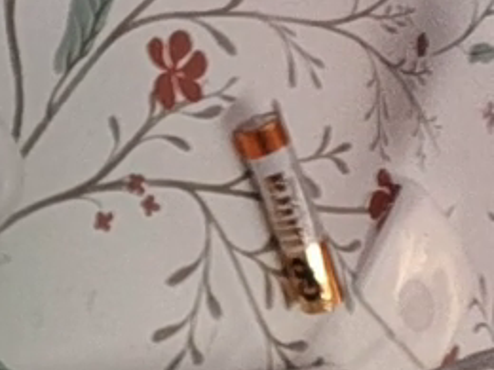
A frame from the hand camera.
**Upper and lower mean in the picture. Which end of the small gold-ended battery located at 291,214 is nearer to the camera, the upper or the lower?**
upper

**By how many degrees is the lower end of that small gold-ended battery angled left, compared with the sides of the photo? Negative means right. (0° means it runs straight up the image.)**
-19

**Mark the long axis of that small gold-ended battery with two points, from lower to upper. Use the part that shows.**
322,313 and 254,117

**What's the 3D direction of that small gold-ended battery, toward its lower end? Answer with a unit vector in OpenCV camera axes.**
[0.35, 0.87, 0.33]

